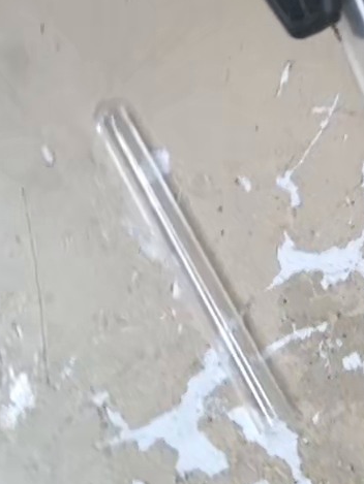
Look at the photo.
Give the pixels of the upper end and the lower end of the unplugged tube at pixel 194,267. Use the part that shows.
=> 104,107 and 281,421
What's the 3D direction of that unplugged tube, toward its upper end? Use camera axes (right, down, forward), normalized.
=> [-0.48, -0.84, 0.25]
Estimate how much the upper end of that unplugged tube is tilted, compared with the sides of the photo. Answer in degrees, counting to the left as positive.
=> 29
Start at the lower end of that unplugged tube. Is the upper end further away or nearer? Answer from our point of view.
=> further away
